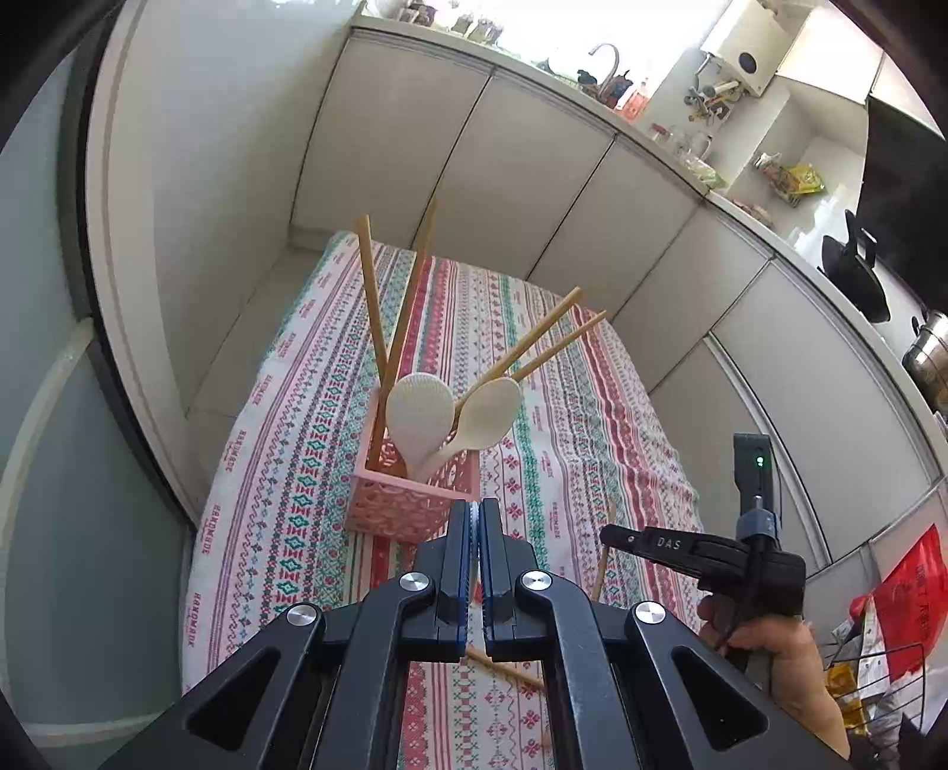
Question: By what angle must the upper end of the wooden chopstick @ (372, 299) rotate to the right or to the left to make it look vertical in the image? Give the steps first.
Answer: Ends: upper (362, 214); lower (385, 385)
Result: Turn it to the right by 8 degrees

